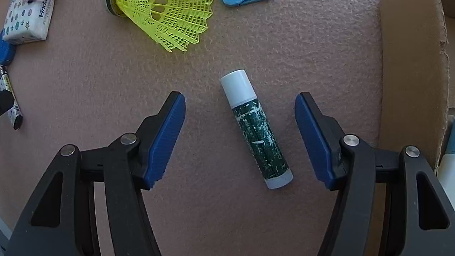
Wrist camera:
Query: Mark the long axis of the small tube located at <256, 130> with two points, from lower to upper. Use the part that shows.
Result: <281, 186> and <231, 72>
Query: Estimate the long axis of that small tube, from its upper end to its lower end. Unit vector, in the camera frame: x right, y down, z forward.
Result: x=0.38, y=0.93, z=0.02
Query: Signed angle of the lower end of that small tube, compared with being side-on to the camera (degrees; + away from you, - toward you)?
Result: 5
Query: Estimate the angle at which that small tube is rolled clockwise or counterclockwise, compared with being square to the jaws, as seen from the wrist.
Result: 27 deg counterclockwise
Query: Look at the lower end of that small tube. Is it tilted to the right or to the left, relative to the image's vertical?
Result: to the right
